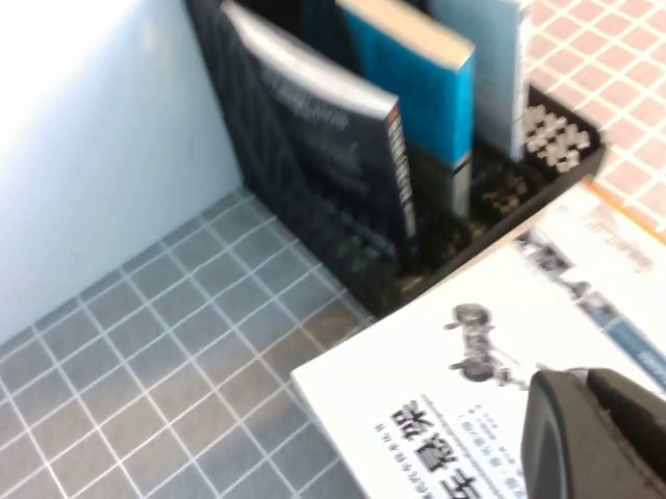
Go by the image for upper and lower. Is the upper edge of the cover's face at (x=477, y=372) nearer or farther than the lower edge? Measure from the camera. Farther
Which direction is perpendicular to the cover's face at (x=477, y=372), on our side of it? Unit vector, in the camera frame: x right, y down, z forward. x=-0.08, y=-0.61, z=-0.79
